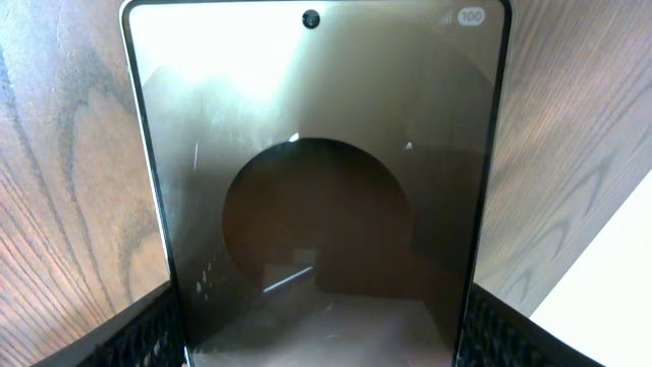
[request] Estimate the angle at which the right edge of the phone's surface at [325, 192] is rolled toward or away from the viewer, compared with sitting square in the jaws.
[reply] 2 deg toward.
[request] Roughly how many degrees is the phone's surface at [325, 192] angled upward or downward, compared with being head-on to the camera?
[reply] 19 deg down.
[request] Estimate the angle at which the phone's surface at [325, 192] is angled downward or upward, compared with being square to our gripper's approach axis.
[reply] 8 deg up.
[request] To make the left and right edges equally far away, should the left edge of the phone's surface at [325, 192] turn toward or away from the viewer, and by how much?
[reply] Turn it 3 deg toward the viewer.
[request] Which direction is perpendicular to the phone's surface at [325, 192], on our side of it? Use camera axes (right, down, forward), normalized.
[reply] x=-0.05, y=0.30, z=-0.95
